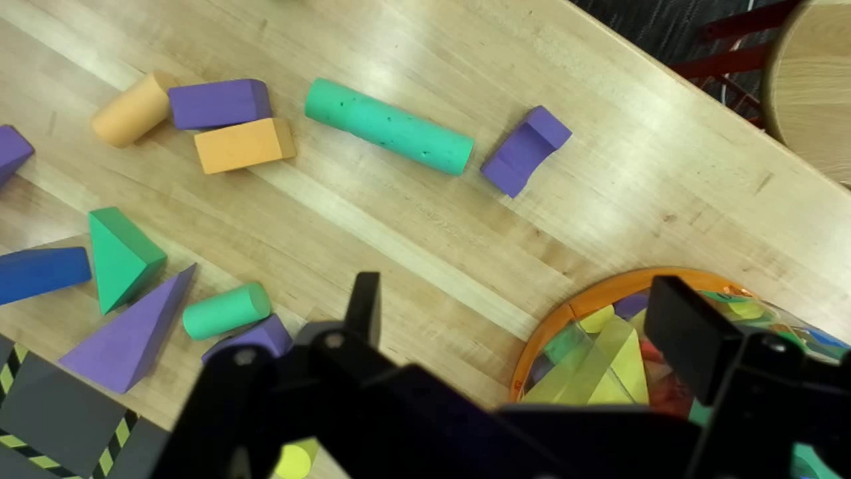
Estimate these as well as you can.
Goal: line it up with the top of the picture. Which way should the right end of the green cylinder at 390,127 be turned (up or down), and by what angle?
turn it 24° up

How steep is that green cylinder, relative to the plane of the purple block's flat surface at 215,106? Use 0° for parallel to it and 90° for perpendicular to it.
4°

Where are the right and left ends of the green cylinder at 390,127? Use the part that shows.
467,161 and 308,92

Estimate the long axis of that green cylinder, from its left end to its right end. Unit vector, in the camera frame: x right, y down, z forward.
[0.92, 0.40, -0.02]

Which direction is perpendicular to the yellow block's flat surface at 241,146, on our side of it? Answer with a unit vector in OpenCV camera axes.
[-0.05, 0.26, -0.96]

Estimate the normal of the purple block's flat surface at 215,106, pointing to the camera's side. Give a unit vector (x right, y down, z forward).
[-0.02, 0.17, -0.99]

